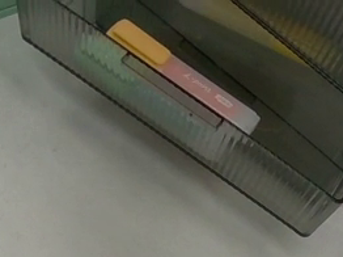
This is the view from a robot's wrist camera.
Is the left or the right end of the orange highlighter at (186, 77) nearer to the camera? the right end
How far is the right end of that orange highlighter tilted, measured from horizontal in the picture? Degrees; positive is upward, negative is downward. -36
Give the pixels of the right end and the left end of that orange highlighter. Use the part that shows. (254, 127) and (112, 24)
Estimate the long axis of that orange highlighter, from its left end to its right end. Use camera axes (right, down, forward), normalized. (0.82, 0.55, -0.16)
